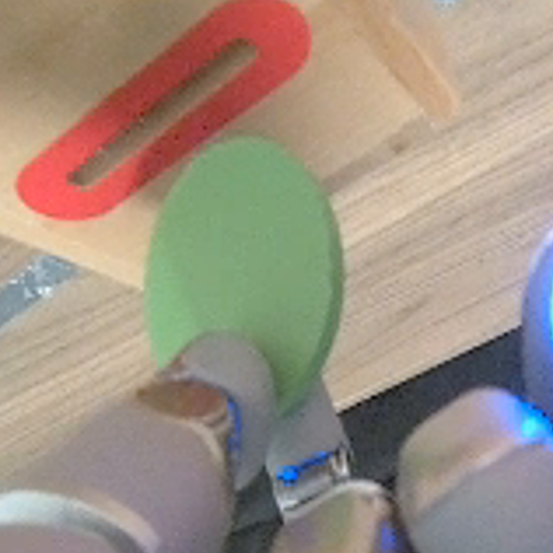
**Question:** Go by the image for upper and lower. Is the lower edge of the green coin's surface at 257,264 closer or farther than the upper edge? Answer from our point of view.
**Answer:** Closer

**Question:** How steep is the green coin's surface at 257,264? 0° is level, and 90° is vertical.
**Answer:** 89 degrees

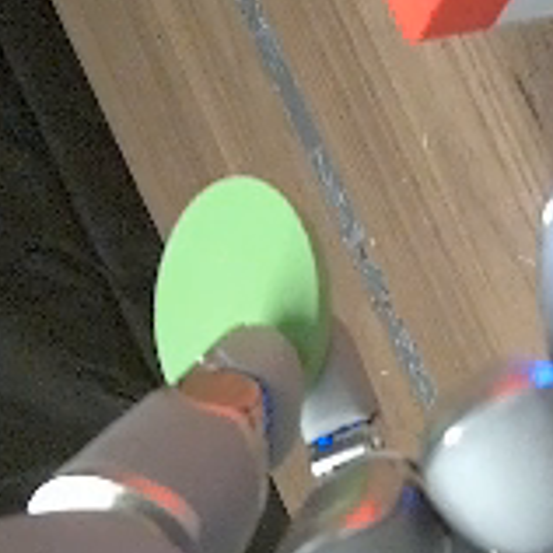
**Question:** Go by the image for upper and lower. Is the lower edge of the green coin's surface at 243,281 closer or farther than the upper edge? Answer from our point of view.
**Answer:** Closer

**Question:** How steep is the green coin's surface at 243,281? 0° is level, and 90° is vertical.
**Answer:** 40 degrees

